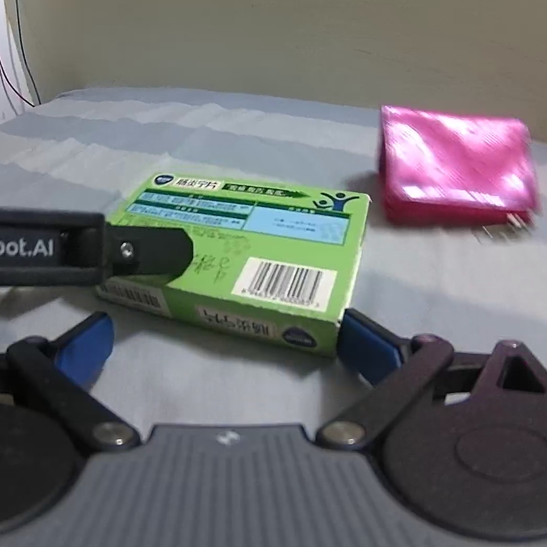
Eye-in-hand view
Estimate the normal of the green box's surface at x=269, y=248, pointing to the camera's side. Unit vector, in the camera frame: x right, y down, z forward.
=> [-0.09, -0.65, -0.75]
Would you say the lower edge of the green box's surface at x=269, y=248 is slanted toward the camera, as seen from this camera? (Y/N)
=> Y
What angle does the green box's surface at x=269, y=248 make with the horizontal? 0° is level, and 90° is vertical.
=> 7 deg.
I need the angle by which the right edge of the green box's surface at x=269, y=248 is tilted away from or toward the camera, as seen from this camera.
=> Toward by 8 deg.
